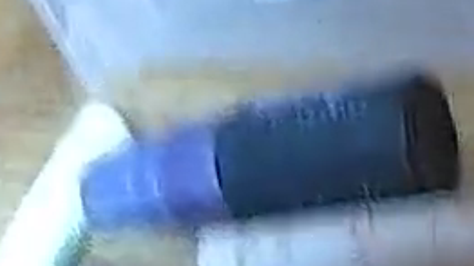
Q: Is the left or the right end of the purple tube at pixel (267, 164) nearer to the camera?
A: right
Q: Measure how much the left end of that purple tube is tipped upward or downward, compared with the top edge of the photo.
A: down by 11°
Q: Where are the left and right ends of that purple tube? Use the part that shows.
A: (79, 200) and (456, 128)
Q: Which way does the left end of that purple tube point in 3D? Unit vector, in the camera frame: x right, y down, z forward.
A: (-0.80, 0.16, 0.57)
